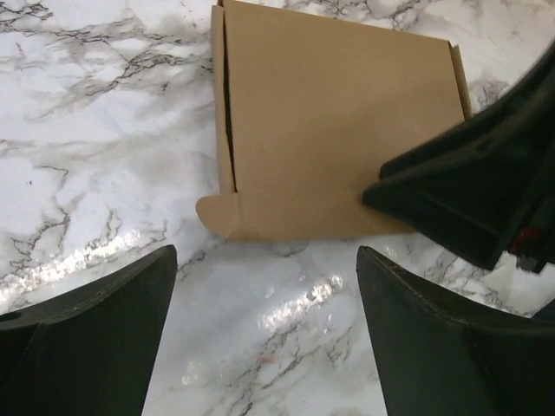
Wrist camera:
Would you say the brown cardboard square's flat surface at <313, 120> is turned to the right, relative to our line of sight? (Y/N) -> Y
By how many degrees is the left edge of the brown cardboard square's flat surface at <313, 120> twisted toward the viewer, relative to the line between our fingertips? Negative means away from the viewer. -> 19
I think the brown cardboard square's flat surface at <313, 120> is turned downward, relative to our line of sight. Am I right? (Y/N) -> N
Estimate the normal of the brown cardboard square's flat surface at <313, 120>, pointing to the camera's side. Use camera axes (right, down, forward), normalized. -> [0.32, -0.18, -0.93]
